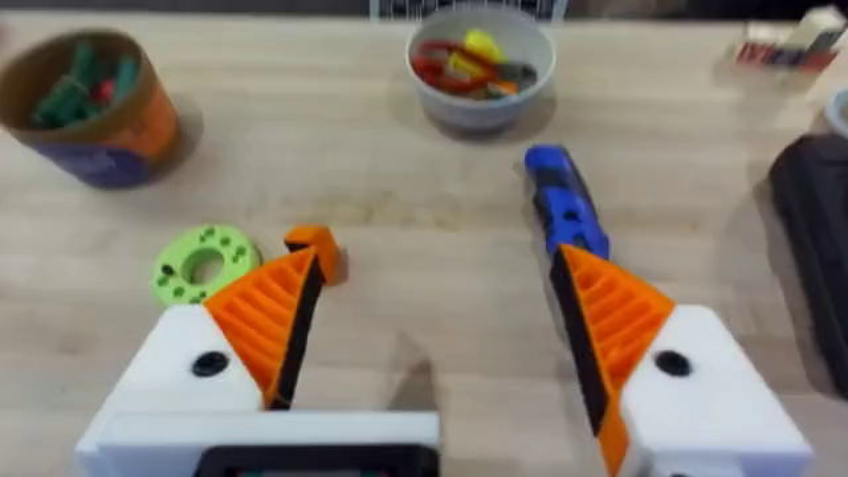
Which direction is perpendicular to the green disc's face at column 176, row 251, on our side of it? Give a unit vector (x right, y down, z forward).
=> x=-0.03, y=-0.47, z=-0.88
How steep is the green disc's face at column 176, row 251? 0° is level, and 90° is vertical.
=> 1°
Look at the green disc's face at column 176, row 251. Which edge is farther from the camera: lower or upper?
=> upper
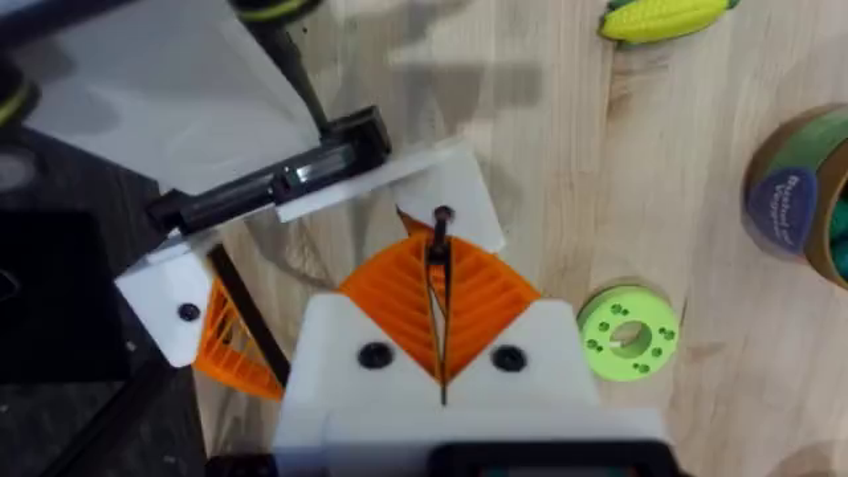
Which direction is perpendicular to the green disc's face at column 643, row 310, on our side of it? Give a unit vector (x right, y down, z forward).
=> x=0.03, y=0.30, z=-0.95
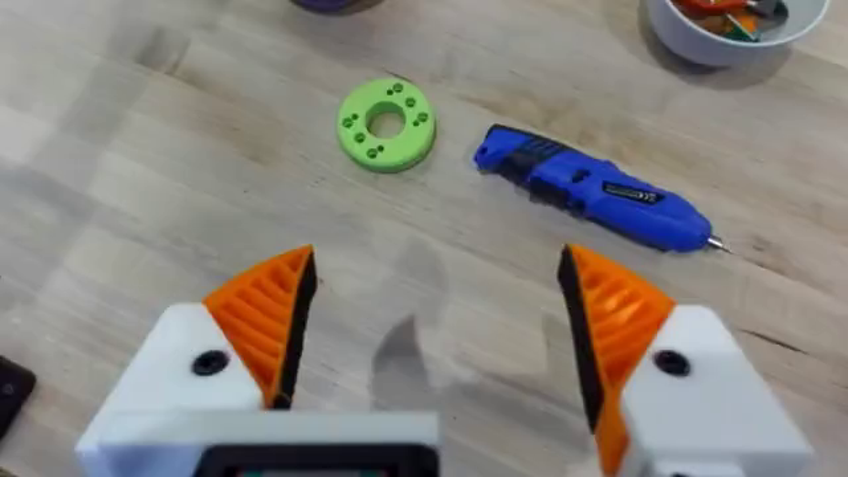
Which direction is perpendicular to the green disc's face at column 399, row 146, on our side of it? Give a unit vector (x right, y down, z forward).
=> x=-0.03, y=-0.23, z=-0.97
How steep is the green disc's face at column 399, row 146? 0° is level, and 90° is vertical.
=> 1°
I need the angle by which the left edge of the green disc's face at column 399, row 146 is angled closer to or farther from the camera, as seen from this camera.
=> 5° farther
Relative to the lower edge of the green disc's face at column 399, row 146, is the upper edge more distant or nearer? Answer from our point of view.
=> more distant
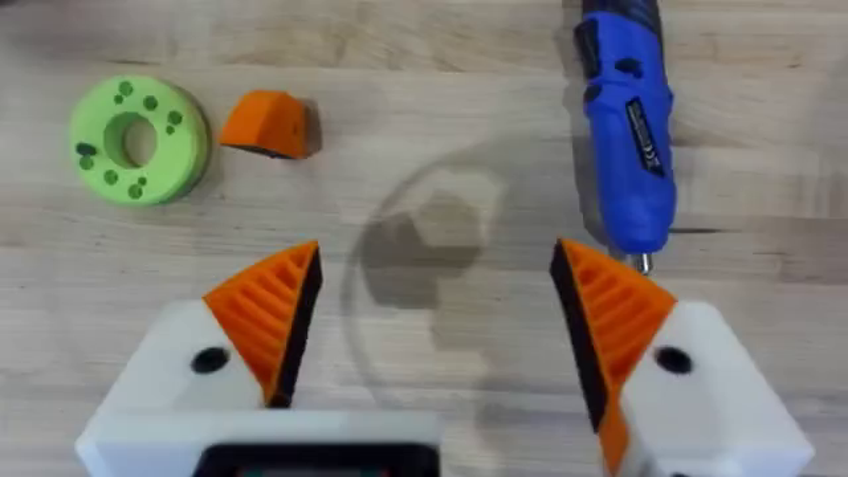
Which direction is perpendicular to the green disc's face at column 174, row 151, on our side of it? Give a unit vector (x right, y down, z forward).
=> x=-0.05, y=0.08, z=-1.00
